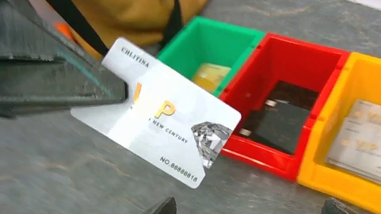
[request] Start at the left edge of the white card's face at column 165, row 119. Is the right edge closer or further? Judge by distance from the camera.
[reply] Closer
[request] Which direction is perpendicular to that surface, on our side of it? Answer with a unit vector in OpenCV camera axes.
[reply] (-0.13, -0.17, -0.98)
